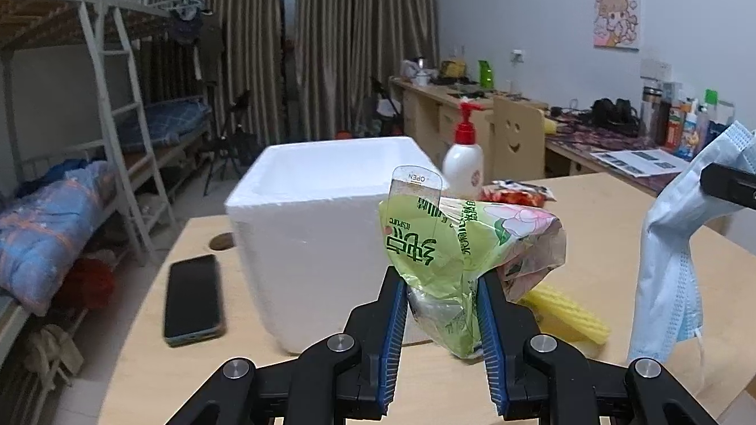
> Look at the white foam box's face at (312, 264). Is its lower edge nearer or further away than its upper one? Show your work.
Normal (right, down, forward): x=0.10, y=0.42, z=-0.90
Result: Further away.
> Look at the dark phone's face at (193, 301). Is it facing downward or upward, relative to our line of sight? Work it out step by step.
Normal (right, down, forward): x=-0.05, y=-0.89, z=-0.45
Result: Up.
